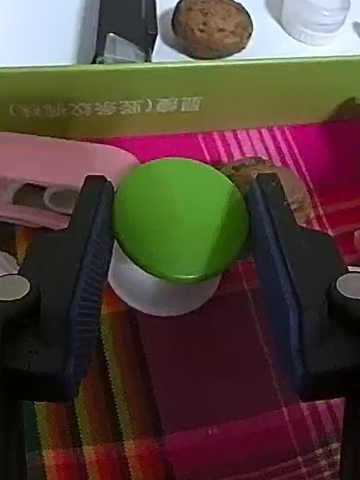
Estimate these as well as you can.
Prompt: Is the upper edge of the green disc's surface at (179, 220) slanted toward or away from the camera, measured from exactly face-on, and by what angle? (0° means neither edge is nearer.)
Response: 24 degrees away

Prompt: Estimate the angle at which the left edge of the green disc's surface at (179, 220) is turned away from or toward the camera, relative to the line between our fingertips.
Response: 0 degrees

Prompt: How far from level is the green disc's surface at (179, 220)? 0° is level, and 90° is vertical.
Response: 7 degrees

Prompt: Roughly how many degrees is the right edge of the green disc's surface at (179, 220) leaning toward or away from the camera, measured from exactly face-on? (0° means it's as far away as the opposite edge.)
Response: 1 degree away

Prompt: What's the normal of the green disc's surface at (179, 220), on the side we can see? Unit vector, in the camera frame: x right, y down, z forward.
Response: (0.02, -0.37, -0.93)

